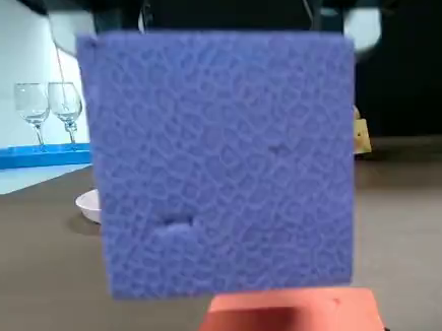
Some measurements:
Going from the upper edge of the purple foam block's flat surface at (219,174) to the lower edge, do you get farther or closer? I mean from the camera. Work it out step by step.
Normal (right, down, forward): [-0.17, 0.13, -0.98]
Result: farther
